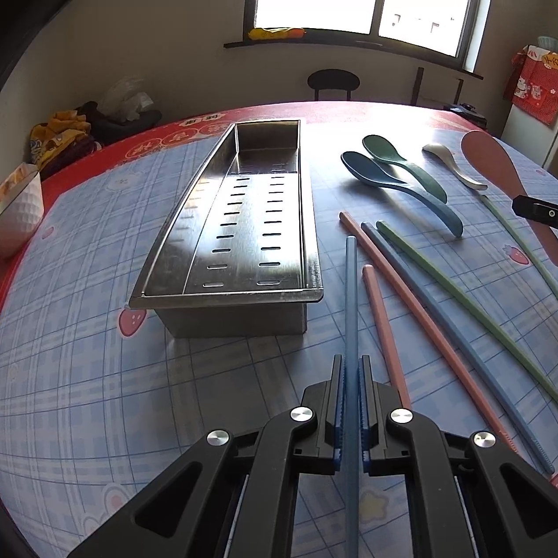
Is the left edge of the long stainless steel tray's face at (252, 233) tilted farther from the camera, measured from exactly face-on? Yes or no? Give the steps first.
Normal (right, down, forward): x=-0.09, y=-0.66, z=-0.75
Result: yes
